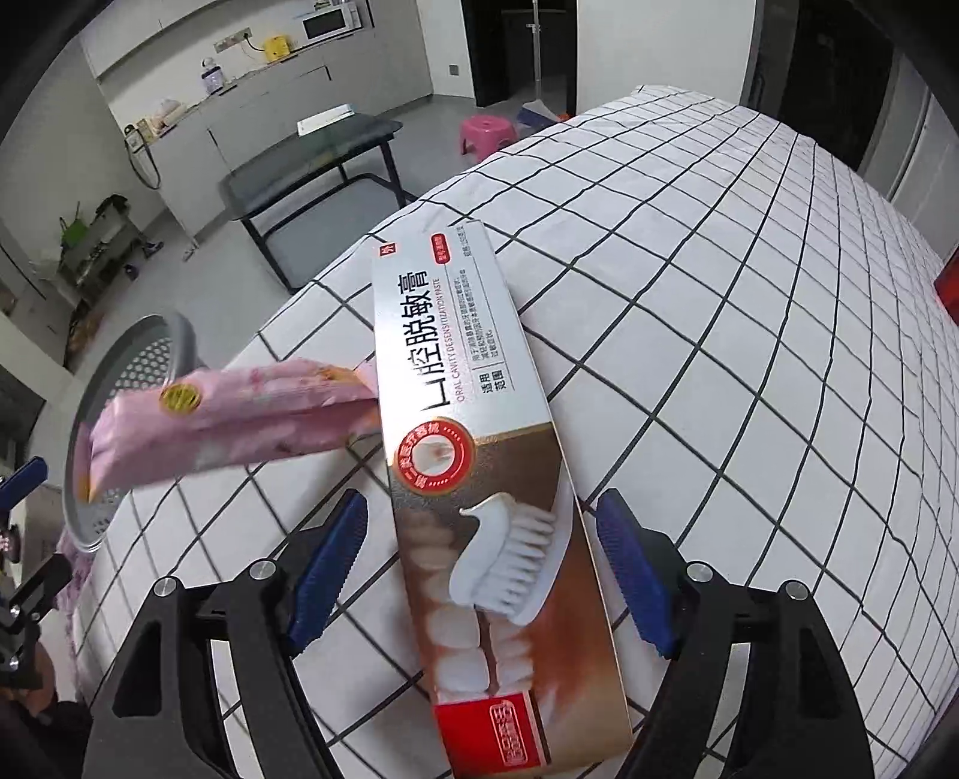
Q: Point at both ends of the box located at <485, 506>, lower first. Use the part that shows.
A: <544, 775> and <430, 228>
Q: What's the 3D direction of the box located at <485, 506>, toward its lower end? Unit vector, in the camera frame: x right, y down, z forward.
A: (0.19, 0.87, -0.46)
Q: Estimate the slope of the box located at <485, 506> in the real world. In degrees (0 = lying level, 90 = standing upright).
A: 1 degree.
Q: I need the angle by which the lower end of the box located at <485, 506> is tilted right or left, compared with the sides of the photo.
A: 12 degrees right.
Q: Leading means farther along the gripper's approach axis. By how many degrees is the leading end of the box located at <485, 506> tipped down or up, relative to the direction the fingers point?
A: 50 degrees up.
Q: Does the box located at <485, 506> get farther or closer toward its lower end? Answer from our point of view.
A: Closer.
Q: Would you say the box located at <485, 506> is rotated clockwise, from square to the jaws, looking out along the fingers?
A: No.
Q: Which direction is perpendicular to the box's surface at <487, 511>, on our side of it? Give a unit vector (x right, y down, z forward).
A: (-0.04, -0.46, -0.89)
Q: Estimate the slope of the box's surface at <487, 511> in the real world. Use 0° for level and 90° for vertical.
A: 4 degrees.
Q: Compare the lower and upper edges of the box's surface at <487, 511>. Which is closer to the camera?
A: The lower edge.
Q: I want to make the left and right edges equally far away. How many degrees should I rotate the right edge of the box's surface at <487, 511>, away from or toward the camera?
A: Turn it 1 degree away from the camera.
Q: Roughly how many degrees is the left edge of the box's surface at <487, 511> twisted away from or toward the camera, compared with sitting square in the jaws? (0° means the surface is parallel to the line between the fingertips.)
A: 2 degrees away from the camera.
